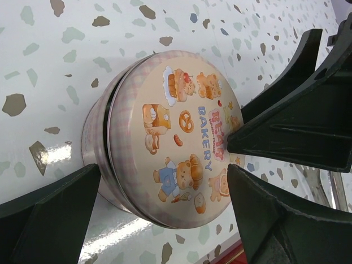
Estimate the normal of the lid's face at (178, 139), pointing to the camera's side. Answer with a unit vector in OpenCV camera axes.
x=0.65, y=-0.11, z=-0.75
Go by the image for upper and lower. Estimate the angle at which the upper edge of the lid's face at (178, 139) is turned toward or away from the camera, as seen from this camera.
6° away.
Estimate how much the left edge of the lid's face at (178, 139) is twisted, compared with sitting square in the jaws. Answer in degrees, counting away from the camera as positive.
-40
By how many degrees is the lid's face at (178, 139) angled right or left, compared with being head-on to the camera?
42° right.
